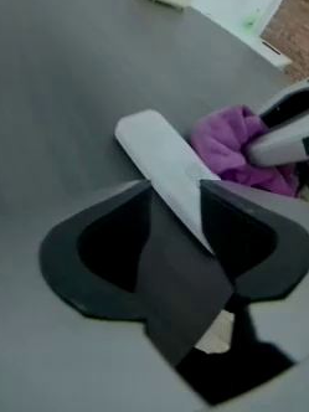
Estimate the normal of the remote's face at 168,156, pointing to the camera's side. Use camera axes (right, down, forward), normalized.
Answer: (0.21, -0.24, -0.95)
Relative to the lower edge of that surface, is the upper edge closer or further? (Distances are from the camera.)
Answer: Further
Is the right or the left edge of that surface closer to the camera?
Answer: The left edge
